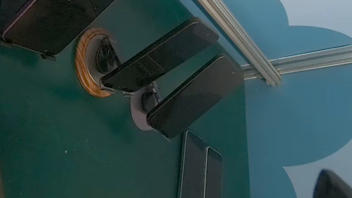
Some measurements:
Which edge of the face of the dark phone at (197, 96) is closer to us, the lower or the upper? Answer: Upper.
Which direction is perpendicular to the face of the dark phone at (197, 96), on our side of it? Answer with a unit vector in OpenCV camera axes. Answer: x=0.30, y=0.67, z=-0.67
